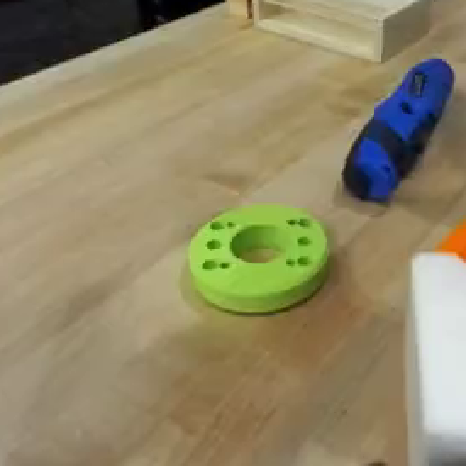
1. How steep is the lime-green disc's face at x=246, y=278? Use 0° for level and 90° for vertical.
1°
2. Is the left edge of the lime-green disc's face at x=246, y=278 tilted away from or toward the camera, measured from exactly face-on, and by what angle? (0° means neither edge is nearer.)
away by 7°
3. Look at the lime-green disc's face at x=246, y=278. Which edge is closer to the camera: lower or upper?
lower
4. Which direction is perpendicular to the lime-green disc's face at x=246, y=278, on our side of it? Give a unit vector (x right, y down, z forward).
x=-0.10, y=-0.76, z=-0.64
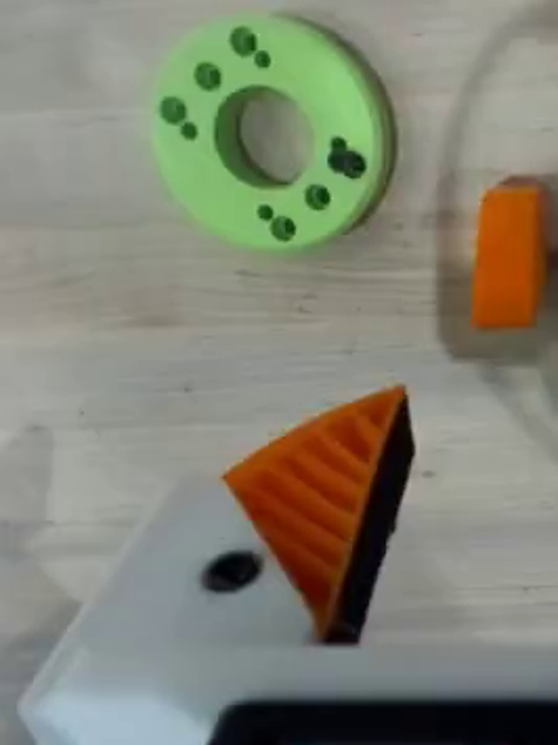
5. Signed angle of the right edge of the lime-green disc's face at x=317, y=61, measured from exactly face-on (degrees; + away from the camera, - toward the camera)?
-18
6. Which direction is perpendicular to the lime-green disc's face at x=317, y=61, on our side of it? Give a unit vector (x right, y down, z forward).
x=-0.36, y=0.28, z=-0.89
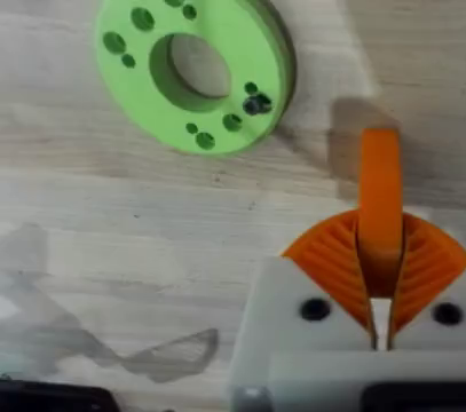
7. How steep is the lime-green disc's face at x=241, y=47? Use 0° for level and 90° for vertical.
0°
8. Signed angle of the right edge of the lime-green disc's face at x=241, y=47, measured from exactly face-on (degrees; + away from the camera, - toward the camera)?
-18
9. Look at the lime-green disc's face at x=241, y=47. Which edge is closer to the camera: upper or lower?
upper
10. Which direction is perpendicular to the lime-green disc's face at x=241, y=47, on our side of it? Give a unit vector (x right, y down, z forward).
x=-0.30, y=0.58, z=-0.76
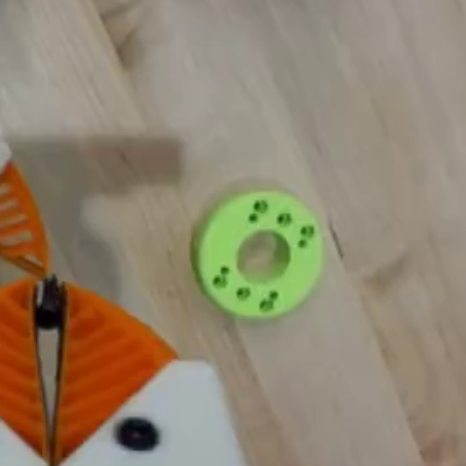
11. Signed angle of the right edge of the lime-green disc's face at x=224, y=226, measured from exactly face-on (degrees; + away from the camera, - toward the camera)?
20
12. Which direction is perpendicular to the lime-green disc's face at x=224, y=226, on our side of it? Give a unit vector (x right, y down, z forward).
x=0.34, y=0.12, z=-0.93
